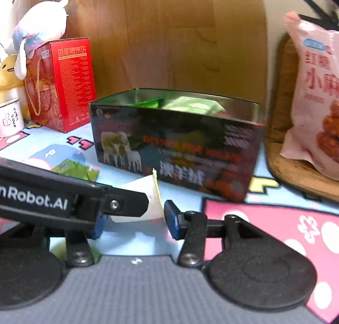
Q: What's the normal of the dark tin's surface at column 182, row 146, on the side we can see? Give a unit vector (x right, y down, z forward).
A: x=-0.39, y=0.45, z=-0.80
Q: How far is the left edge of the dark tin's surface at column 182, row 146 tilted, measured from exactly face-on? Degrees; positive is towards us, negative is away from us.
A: -21
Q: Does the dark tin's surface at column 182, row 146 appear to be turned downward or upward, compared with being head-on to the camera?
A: down
